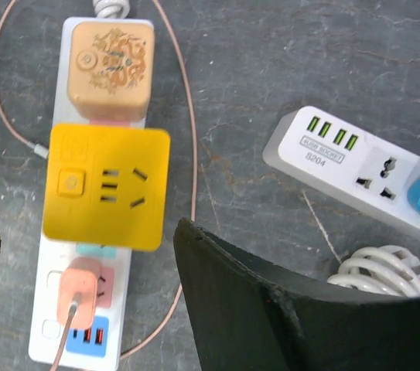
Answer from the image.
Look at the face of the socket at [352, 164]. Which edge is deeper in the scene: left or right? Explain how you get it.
Normal (right, down, forward): x=0.21, y=-0.04, z=-0.98
Result: The right edge.

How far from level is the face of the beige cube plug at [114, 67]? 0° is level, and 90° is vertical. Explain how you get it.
Normal (right, down, forward): x=0.24, y=-0.01, z=-0.97
Up: x=0.21, y=-0.02, z=-0.98
Result: 2°.

